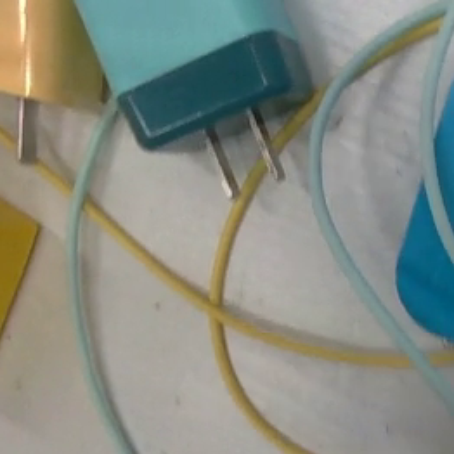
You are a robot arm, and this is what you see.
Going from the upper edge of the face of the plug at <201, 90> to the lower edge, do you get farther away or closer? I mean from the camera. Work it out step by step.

Normal (right, down, forward): (-0.27, 0.39, -0.88)
Result: farther away

